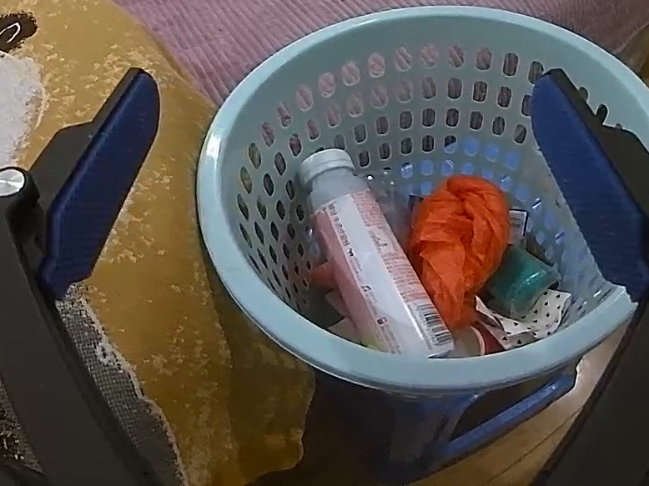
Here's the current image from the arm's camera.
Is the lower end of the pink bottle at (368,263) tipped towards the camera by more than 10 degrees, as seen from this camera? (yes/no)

Yes.

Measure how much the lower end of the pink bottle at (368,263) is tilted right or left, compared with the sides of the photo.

Right by 27 degrees.

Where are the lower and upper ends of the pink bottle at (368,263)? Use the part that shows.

(425,368) and (314,153)

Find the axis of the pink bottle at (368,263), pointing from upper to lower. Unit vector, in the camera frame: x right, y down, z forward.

(0.35, 0.84, -0.41)

